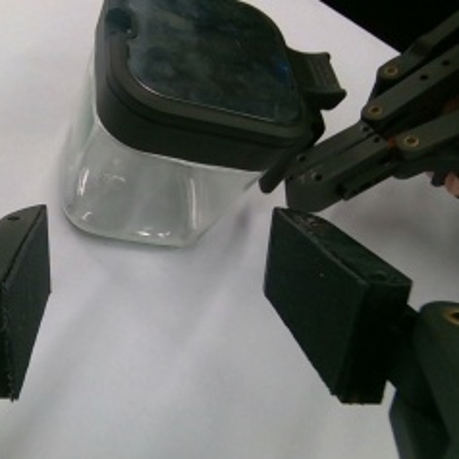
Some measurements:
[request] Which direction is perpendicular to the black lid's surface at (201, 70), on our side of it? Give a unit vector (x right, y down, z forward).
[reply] x=0.46, y=-0.46, z=-0.76
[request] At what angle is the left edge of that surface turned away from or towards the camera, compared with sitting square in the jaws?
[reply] 14° towards the camera
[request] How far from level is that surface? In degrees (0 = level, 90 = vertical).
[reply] 4°
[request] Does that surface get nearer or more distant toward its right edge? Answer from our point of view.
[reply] More distant
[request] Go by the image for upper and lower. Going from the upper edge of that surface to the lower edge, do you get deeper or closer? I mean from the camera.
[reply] Closer
